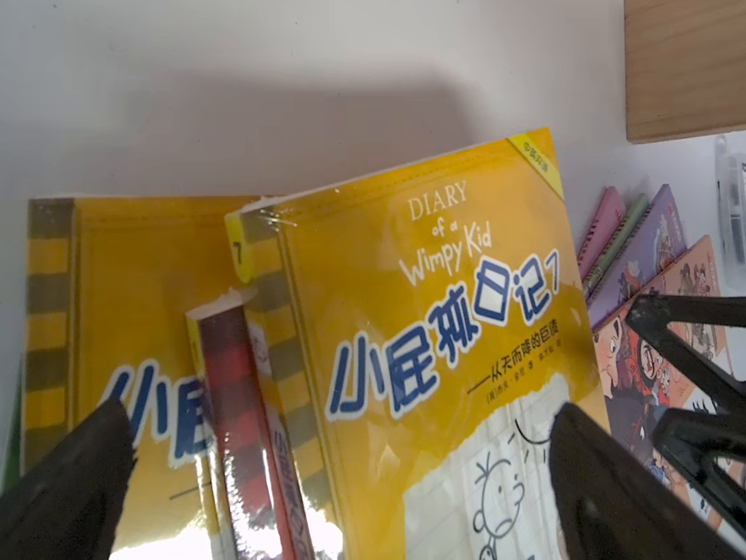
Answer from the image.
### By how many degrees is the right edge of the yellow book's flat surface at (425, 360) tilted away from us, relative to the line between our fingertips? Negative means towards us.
35

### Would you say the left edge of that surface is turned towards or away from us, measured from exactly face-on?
towards

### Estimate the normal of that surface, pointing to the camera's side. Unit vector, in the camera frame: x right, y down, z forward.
(0.63, 0.04, -0.77)

